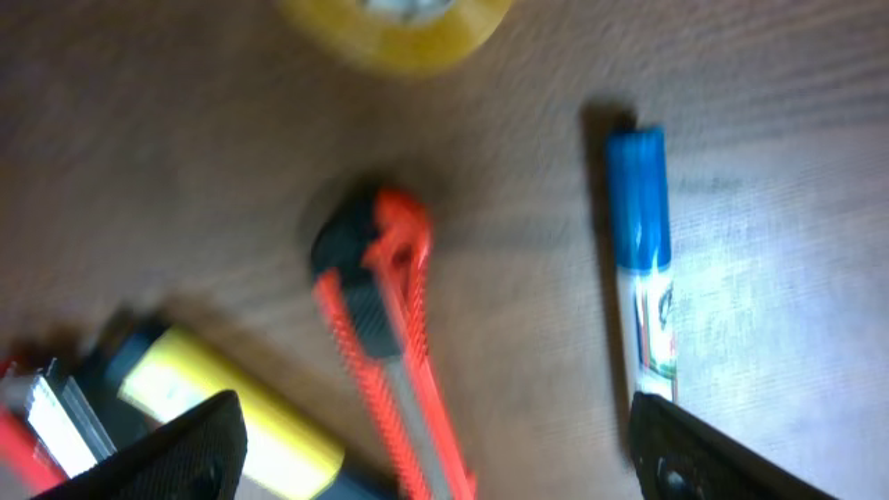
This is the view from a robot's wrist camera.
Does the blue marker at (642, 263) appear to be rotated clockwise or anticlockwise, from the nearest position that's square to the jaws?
anticlockwise
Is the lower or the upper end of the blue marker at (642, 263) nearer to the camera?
the upper end
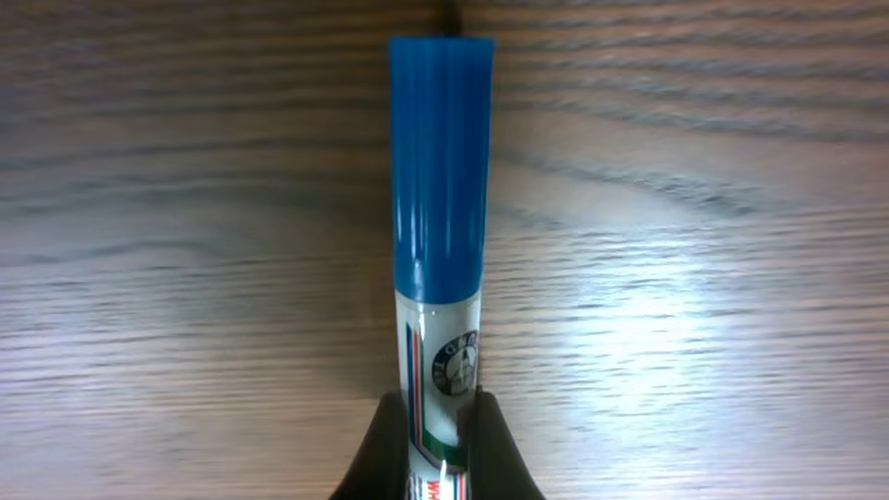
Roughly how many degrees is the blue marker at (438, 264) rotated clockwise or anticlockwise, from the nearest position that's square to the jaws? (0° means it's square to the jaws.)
0°
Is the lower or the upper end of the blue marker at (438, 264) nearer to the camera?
the upper end
